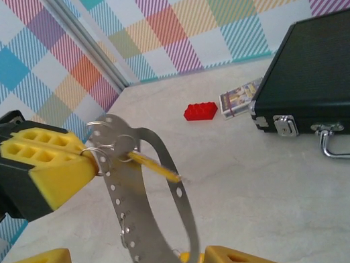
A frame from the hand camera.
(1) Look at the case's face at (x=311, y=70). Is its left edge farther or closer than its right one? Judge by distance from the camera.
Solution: Farther
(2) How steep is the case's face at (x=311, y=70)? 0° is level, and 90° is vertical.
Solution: 0°
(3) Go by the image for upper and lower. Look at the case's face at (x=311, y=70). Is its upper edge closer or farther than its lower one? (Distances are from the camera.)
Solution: Farther
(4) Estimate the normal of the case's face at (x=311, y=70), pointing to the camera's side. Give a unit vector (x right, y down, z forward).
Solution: [-0.50, -0.65, -0.57]
